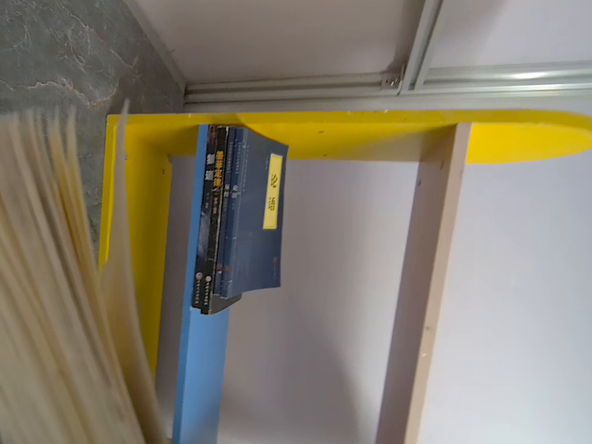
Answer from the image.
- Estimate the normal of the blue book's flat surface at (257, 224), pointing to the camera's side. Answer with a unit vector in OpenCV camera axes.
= (0.90, 0.07, -0.43)
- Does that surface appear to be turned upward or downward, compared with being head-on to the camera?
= Down
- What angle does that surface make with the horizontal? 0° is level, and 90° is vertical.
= 19°
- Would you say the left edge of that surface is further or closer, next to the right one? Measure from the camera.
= Closer
